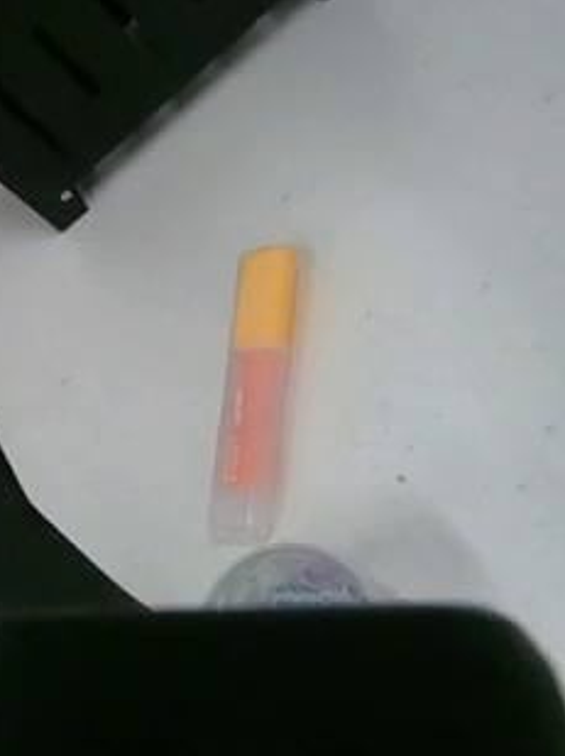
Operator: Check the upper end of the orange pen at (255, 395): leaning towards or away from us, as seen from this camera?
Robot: away
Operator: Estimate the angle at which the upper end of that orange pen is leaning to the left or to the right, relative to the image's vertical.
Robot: right by 7°
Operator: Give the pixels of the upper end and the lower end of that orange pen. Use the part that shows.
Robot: (272, 246) and (238, 545)
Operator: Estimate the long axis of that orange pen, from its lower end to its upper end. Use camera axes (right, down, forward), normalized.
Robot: (0.11, -0.95, 0.29)
